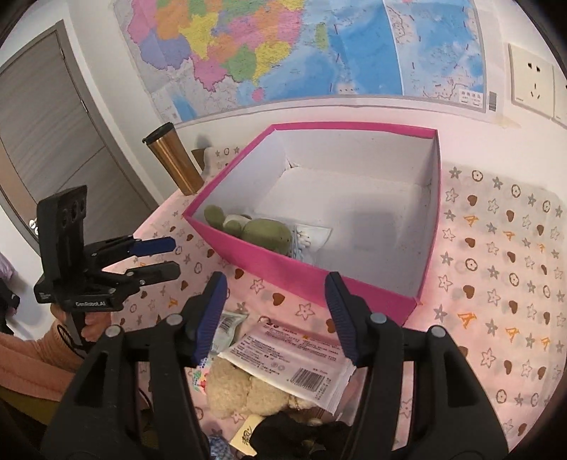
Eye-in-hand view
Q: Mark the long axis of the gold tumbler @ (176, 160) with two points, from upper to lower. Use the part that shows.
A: (156, 128) and (197, 192)
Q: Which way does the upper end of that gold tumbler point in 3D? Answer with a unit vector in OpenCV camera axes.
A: x=-0.27, y=-0.62, z=-0.74
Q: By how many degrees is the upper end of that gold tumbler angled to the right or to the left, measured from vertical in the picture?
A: 33 degrees left
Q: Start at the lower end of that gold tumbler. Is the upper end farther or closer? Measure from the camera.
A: Closer
